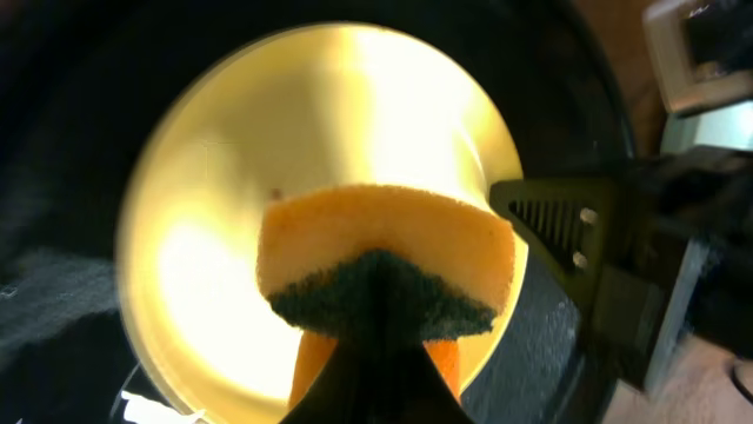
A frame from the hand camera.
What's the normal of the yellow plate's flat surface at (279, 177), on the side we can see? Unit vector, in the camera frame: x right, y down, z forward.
(0.40, 0.15, -0.90)
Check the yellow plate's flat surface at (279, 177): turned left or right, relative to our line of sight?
right
